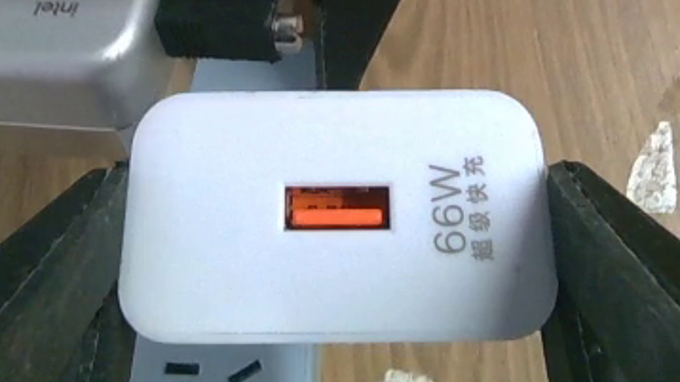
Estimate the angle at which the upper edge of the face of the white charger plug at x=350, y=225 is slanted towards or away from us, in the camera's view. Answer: 1° away.
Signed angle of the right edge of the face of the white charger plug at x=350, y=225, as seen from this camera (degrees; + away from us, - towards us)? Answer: 1
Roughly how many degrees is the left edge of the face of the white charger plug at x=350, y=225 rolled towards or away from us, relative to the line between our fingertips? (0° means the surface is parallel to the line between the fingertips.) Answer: 0°.
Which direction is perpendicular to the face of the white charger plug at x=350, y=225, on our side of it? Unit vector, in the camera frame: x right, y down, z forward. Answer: [0.00, -0.06, -1.00]
